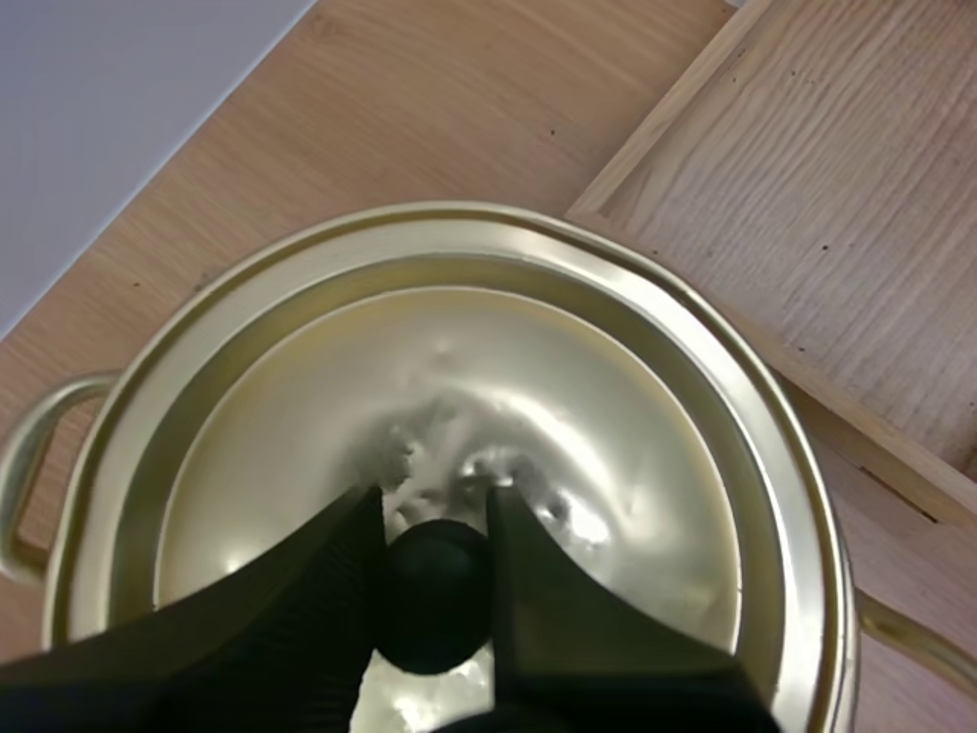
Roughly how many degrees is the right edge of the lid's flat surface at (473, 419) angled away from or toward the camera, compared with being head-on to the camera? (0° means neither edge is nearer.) toward by 3 degrees
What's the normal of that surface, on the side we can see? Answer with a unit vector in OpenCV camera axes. x=-0.04, y=-0.10, z=-0.99
